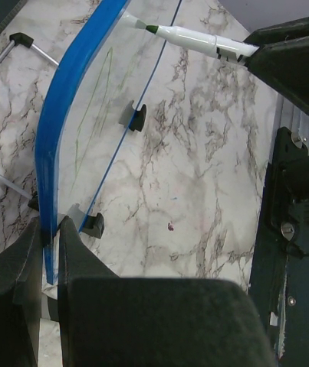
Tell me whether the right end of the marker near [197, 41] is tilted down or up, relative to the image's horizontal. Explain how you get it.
Ends: right [253, 57]; left [146, 27]
Result: Down

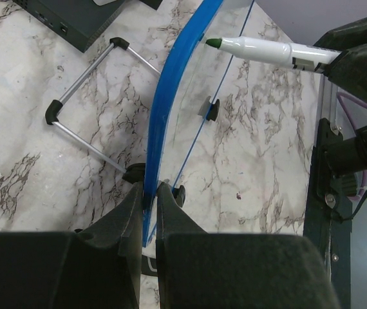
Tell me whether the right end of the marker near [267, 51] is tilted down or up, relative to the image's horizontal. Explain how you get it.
Ends: right [335, 64]; left [206, 40]
Result: Down

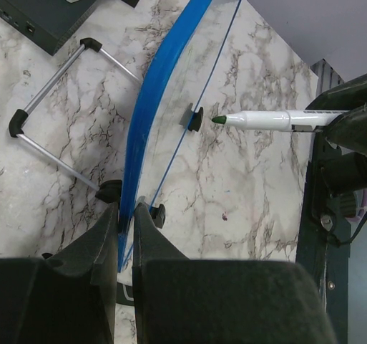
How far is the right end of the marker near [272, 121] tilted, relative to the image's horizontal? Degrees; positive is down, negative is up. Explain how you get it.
Ends: right [344, 120]; left [212, 121]
Result: 0

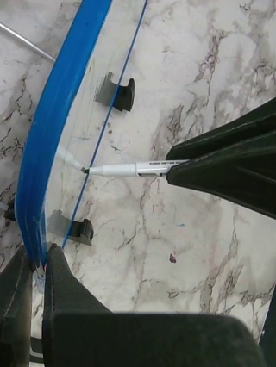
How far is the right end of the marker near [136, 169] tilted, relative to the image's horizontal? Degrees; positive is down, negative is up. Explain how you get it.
Ends: right [186, 165]; left [89, 172]
Result: -4

